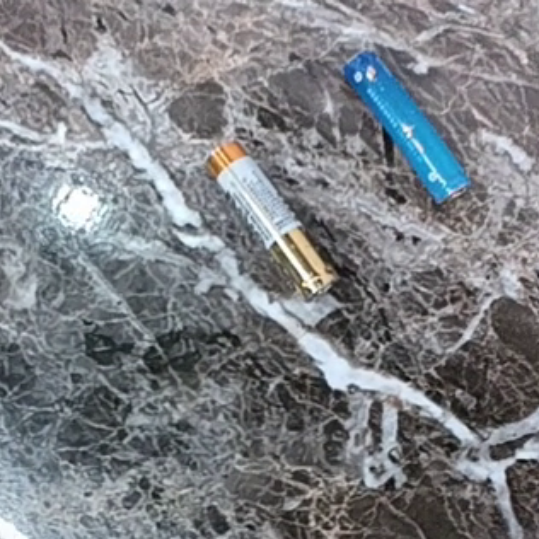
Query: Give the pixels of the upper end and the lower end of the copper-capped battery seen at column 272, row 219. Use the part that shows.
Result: column 220, row 146 and column 321, row 292
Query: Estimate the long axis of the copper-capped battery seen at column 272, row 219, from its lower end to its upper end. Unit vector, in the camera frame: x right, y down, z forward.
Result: (-0.54, -0.82, 0.16)
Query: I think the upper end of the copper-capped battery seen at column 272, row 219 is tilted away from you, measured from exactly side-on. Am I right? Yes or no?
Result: Yes
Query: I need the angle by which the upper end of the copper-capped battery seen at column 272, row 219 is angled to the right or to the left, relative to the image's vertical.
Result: 35° to the left
